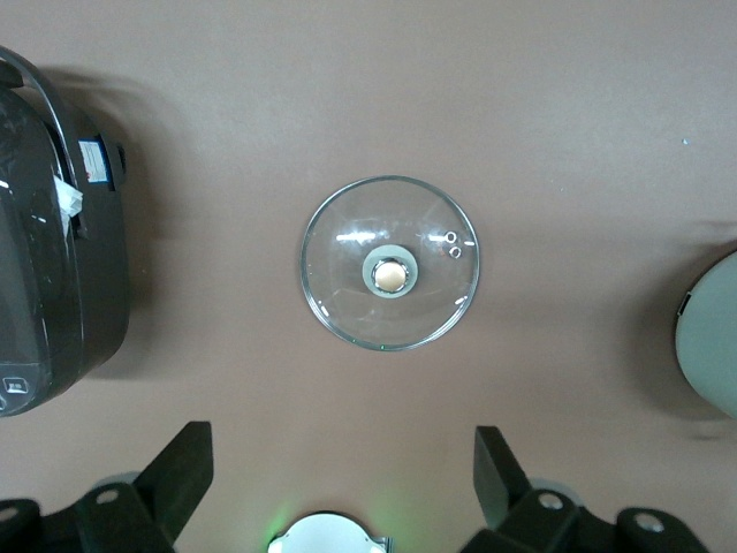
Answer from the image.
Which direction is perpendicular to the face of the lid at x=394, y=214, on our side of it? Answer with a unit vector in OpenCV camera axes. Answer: (-0.03, 0.23, -0.97)
